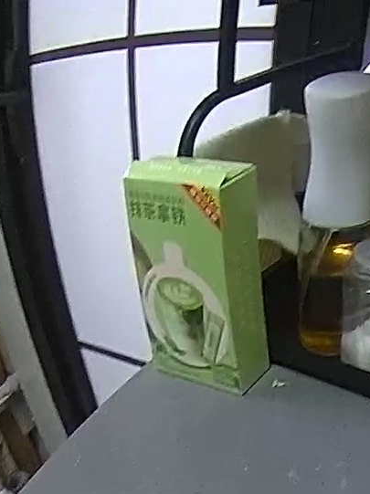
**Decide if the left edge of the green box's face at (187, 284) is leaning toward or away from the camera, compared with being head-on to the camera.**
away

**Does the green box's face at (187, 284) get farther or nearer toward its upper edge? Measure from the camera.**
nearer

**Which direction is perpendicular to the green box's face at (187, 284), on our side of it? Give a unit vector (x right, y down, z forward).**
[-0.66, 0.43, -0.62]

